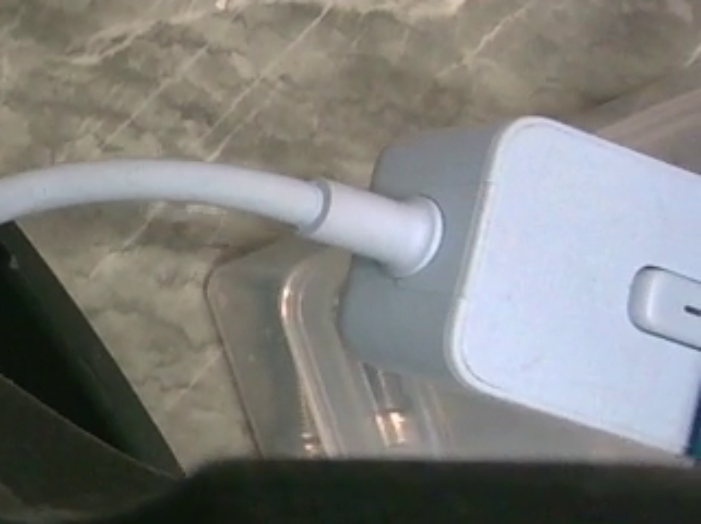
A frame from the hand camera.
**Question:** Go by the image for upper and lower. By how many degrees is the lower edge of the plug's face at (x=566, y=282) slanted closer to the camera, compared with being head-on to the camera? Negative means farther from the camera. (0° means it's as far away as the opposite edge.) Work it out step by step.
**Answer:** Normal (right, down, forward): (0.63, 0.03, -0.78)
Result: -4

